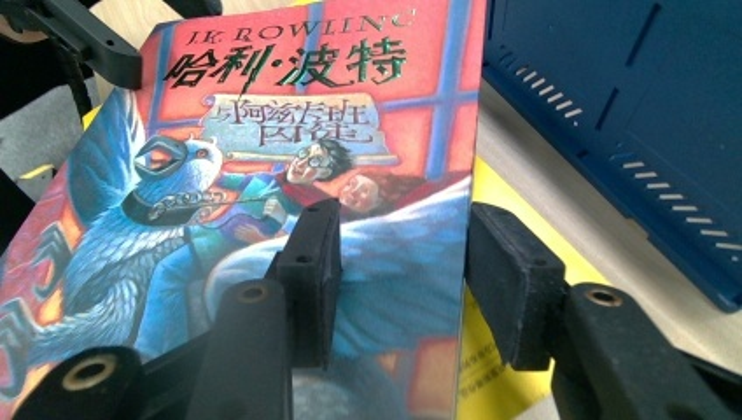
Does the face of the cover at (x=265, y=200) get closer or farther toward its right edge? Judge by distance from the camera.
closer
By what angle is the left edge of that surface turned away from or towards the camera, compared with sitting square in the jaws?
13 degrees away
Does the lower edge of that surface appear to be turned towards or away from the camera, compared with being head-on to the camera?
towards
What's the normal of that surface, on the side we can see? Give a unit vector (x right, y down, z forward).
[-0.21, -0.49, -0.84]
